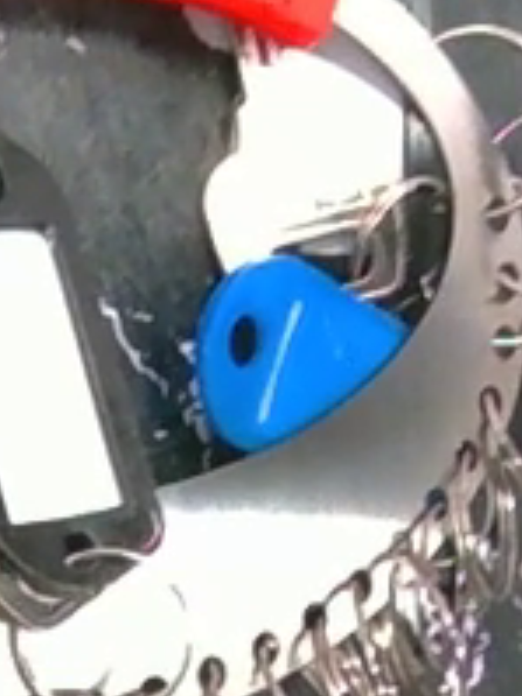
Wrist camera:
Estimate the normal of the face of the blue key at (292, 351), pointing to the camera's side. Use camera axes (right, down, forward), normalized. [0.62, -0.02, -0.79]
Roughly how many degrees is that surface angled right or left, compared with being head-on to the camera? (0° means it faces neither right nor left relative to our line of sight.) 39° right
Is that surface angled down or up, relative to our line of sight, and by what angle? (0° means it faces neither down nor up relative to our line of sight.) 1° up
